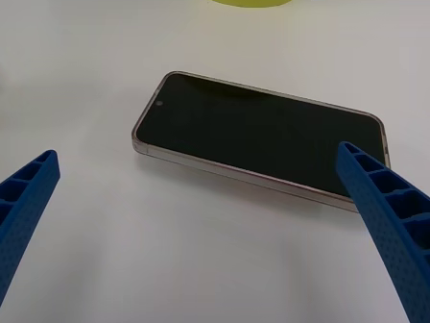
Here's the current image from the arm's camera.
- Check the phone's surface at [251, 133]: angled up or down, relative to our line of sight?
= up
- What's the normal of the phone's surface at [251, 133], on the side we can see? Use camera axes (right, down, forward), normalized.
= [0.08, -0.63, -0.77]
